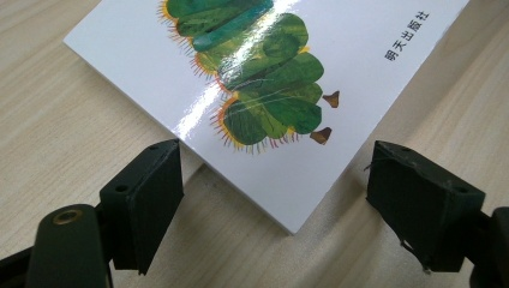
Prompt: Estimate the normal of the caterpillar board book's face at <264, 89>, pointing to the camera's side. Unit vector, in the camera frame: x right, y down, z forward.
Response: [-0.09, -0.24, -0.97]

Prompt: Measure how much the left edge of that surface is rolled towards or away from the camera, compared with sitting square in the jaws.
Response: 5° away from the camera

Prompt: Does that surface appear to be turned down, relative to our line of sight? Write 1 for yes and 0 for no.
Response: 0

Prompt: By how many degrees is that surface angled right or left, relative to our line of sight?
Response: 4° left

